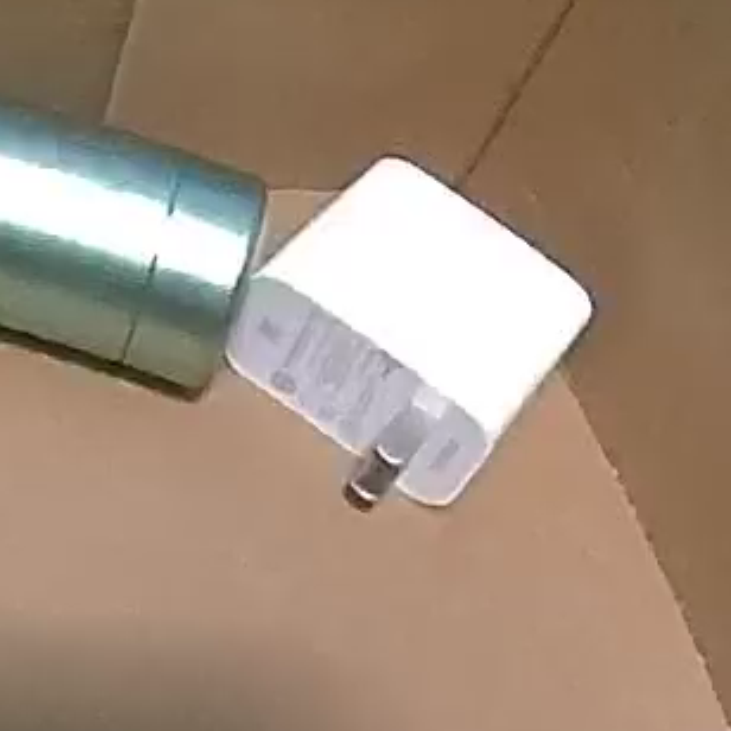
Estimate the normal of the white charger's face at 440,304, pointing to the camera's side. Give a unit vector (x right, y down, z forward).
(0.37, -0.63, -0.68)
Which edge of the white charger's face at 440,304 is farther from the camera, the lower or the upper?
upper
